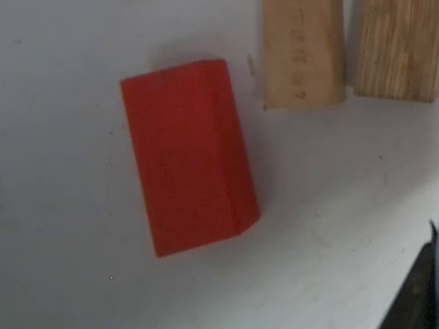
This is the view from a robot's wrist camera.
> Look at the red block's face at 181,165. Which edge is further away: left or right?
The left edge
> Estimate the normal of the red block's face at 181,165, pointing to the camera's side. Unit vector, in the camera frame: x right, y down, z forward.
[-0.52, 0.20, -0.83]
